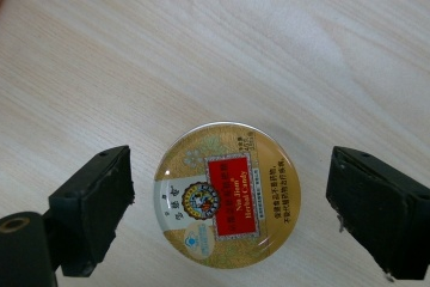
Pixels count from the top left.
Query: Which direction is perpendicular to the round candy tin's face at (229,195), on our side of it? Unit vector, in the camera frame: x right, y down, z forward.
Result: [-0.01, 0.08, -1.00]
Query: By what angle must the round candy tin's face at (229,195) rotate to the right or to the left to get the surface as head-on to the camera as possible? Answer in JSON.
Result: {"turn": "left", "degrees": 3}
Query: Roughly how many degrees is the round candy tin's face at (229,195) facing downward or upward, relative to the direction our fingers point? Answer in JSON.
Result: {"direction": "up", "degrees": 14}
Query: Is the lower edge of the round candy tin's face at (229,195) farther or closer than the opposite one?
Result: farther
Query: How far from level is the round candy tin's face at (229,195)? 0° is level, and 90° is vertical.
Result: 1 degree
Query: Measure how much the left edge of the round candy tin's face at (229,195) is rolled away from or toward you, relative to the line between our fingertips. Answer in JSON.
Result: {"direction": "away", "degrees": 3}
